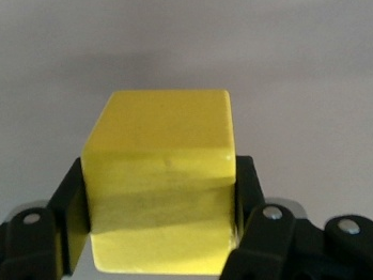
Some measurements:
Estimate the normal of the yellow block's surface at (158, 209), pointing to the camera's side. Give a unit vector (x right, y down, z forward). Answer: x=-0.05, y=0.50, z=-0.86
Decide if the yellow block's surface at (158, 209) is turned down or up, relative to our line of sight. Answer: Down.
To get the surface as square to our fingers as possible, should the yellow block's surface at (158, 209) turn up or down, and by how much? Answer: Turn it up by 8°.
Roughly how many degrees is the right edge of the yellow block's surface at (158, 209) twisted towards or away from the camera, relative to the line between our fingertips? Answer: Towards by 3°.
